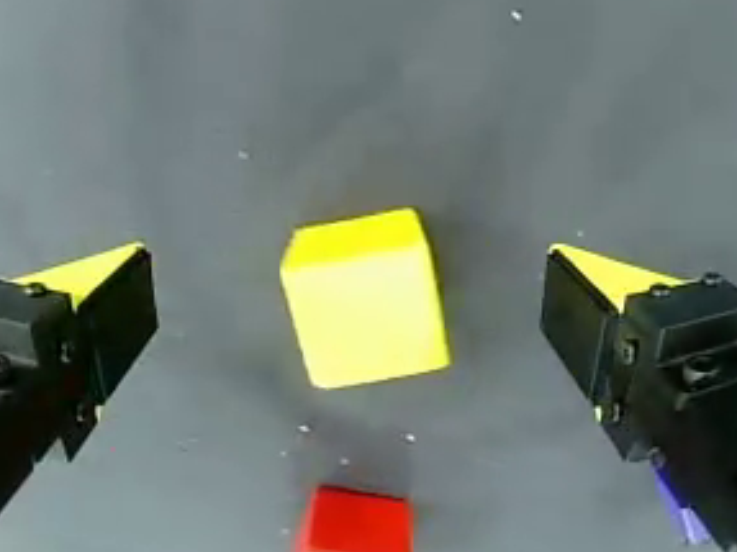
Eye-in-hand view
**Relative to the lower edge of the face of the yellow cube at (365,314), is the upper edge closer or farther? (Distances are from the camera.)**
closer

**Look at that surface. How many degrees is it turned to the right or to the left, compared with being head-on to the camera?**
to the left by 3 deg

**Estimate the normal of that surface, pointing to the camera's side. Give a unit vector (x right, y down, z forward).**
(-0.04, 0.37, -0.93)

